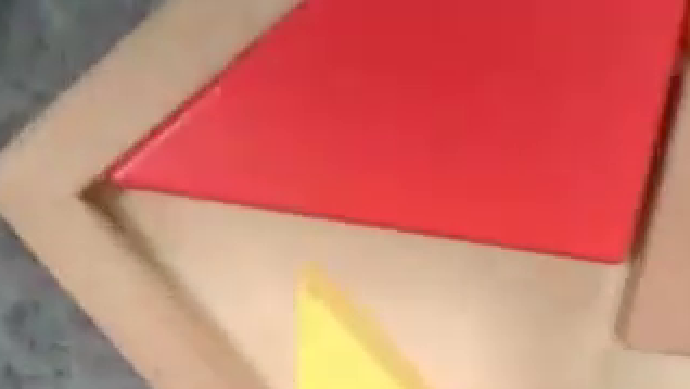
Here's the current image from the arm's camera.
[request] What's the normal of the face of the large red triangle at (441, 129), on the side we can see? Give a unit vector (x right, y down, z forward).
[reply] (-0.04, 0.09, -0.99)
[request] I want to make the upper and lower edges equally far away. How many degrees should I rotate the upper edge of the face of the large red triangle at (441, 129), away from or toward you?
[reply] turn it away from me by 2°
